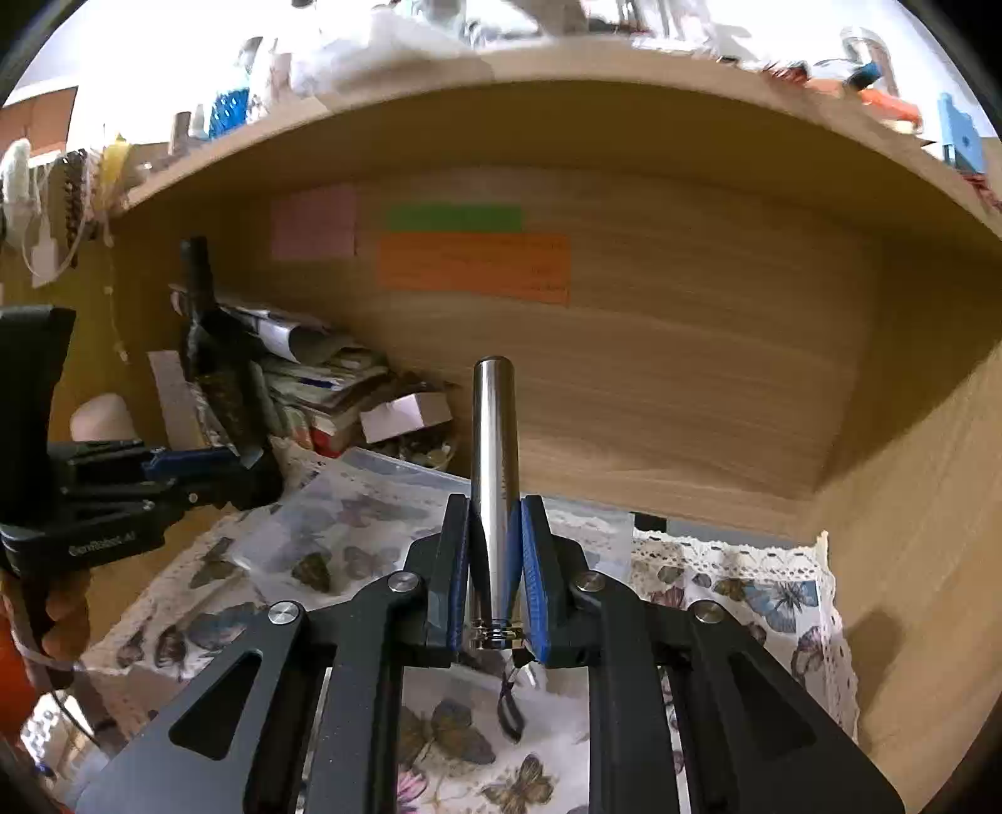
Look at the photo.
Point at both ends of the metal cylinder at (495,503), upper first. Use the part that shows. (494,357) and (496,648)
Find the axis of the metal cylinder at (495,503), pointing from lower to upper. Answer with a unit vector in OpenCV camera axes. (-0.02, -0.78, 0.63)
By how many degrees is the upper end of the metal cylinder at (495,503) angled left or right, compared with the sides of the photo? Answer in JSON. {"direction": "none", "degrees": 0}
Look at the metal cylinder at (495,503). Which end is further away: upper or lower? upper
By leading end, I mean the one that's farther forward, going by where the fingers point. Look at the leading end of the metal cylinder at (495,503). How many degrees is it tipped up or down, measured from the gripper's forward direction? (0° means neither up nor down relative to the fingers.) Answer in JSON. {"direction": "up", "degrees": 37}
